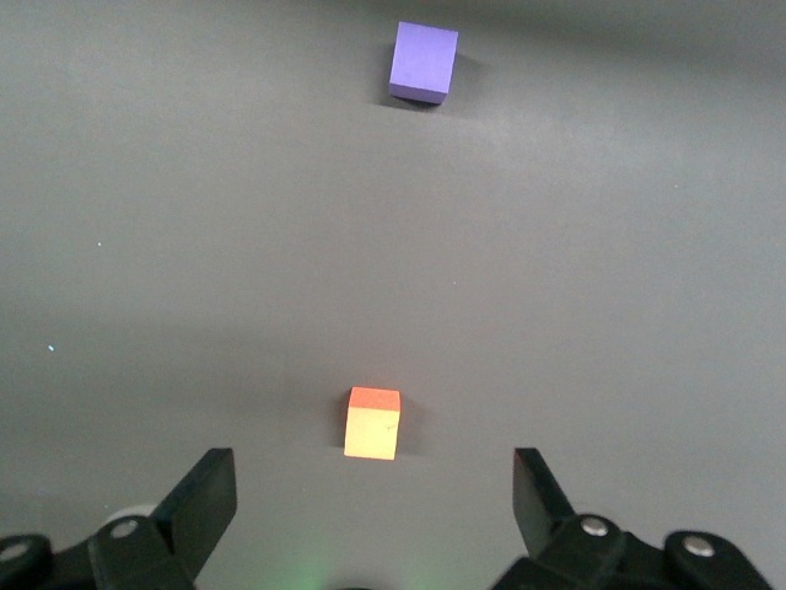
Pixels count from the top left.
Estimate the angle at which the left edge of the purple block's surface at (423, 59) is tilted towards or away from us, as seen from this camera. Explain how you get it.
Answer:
Normal (right, down, forward): [0.00, 0.18, -0.98]
Result: towards by 3°
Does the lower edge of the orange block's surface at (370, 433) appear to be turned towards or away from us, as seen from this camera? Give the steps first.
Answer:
Normal (right, down, forward): [0.03, 0.17, -0.99]
Result: away
